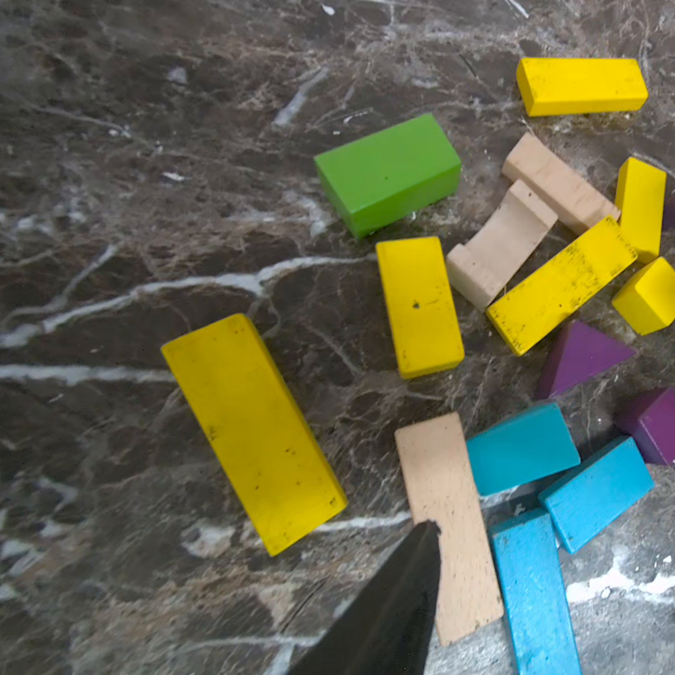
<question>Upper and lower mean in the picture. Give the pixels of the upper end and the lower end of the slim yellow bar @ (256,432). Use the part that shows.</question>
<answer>(203,325) and (306,534)</answer>
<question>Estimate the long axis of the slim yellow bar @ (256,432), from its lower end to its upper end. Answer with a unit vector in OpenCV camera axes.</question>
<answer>[-0.42, -0.88, 0.23]</answer>
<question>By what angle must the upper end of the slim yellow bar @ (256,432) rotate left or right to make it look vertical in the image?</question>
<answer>turn it 26 degrees right</answer>
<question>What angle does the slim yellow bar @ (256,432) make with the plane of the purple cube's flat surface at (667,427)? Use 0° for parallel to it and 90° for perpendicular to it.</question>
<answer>0 degrees</answer>
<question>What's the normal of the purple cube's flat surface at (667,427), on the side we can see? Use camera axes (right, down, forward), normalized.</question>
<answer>[-0.13, -0.19, -0.97]</answer>
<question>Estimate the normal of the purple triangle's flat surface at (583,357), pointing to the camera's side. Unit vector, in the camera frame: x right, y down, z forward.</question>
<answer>[-0.14, -0.17, -0.98]</answer>
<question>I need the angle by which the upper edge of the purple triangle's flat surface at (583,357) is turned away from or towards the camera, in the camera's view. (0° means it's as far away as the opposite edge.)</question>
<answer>8 degrees away</answer>
